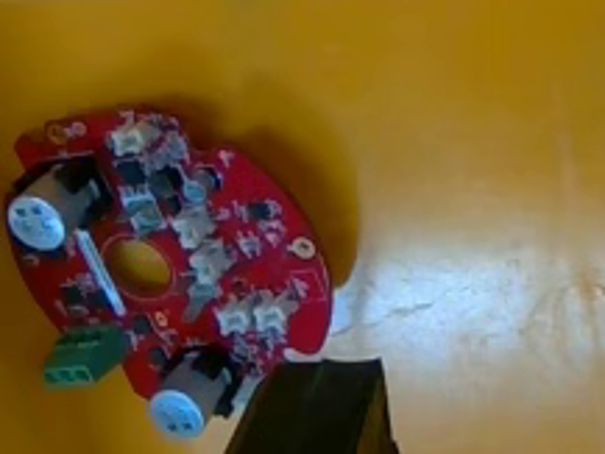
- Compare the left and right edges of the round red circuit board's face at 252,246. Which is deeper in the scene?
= the left edge
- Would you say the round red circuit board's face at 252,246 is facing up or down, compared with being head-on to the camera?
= down
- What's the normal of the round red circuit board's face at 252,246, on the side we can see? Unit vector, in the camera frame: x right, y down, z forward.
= (-0.38, 0.55, -0.74)
